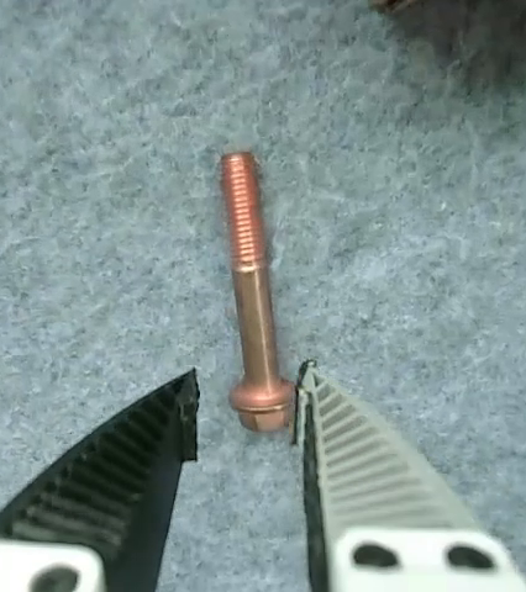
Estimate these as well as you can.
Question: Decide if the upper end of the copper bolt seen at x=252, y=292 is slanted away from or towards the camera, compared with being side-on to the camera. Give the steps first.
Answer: Ends: upper x=236, y=152; lower x=268, y=431
Axis, lower to upper (right, down, forward): x=-0.11, y=-0.97, z=-0.20
Result: Towards the camera

